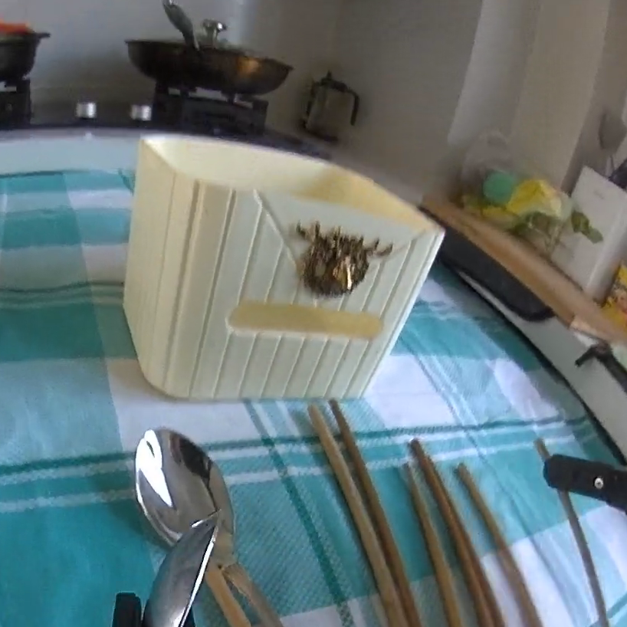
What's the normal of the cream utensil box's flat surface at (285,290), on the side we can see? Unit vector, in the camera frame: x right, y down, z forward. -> x=0.41, y=0.55, z=-0.73
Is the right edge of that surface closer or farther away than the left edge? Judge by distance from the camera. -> farther away
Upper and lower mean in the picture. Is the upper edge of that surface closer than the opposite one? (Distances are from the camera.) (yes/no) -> yes
